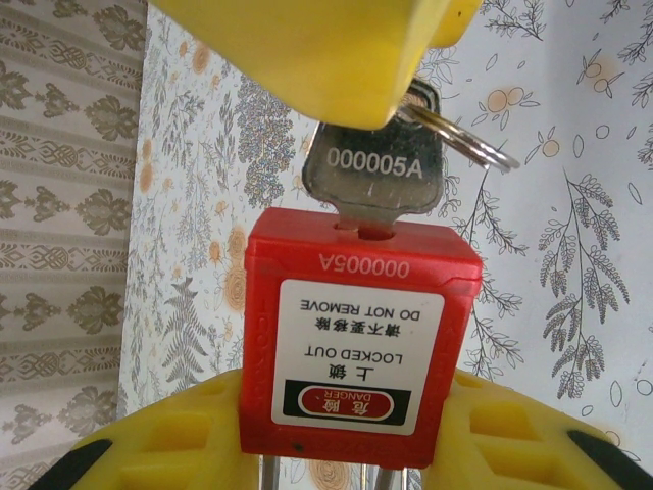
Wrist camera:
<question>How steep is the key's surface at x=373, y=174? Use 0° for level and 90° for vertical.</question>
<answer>42°</answer>
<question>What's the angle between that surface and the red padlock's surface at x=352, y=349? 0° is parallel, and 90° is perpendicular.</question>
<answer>6°</answer>
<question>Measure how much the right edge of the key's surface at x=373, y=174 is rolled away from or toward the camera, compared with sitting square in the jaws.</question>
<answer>toward the camera by 4°</answer>
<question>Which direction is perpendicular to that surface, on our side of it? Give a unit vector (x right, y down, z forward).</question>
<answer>[-0.09, 0.25, -0.96]</answer>
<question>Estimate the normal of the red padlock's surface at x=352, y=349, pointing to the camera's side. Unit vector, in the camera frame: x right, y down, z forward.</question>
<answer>[-0.02, 0.32, -0.95]</answer>
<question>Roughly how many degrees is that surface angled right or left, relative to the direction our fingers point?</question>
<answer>0°</answer>
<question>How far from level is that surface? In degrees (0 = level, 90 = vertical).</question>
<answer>47°</answer>
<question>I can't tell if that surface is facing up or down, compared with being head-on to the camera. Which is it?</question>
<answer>down</answer>
